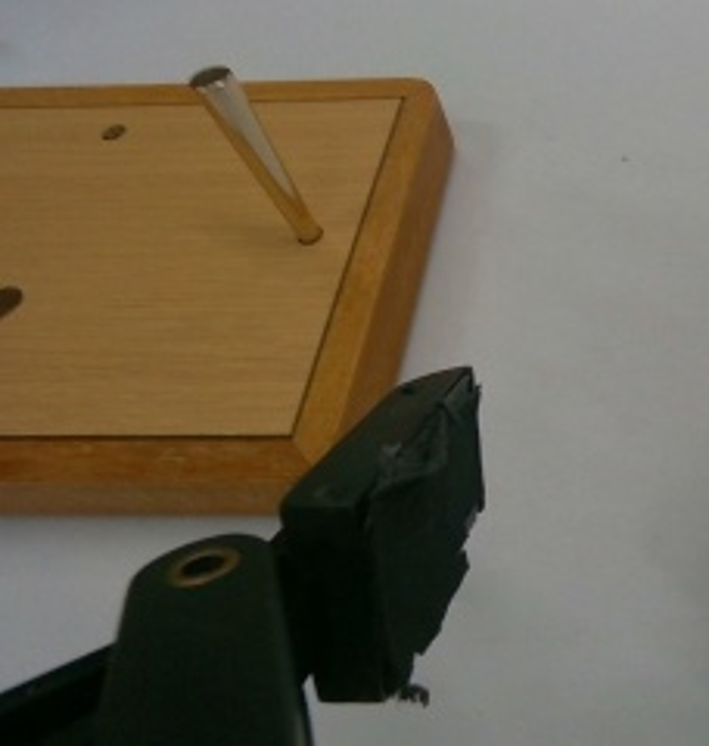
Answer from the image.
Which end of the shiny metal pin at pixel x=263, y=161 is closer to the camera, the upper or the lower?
The upper end

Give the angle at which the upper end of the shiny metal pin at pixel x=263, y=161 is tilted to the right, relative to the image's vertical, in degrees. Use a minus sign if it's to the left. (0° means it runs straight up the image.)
-31

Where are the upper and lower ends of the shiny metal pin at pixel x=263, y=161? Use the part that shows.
x=207, y=68 and x=313, y=243

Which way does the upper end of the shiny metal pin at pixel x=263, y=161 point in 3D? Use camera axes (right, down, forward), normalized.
x=-0.38, y=-0.59, z=-0.71

